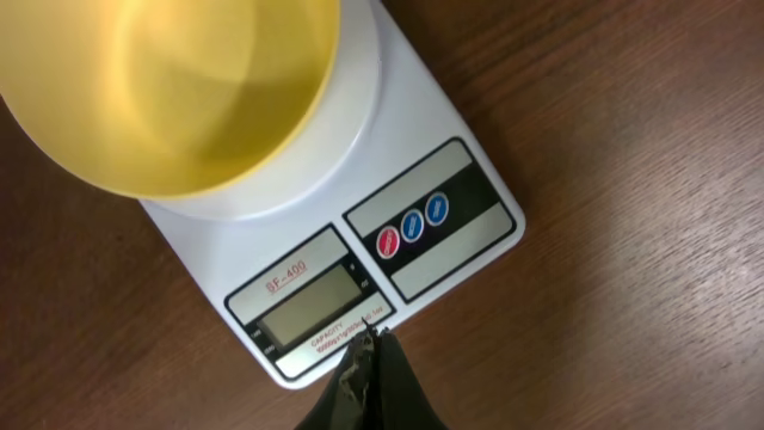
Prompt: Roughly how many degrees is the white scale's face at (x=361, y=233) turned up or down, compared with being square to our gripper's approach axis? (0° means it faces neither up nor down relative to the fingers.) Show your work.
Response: Normal (right, down, forward): x=0.01, y=0.12, z=-0.99
Fingers: x=0.00, y=-0.44, z=0.90
Result: 19 degrees up

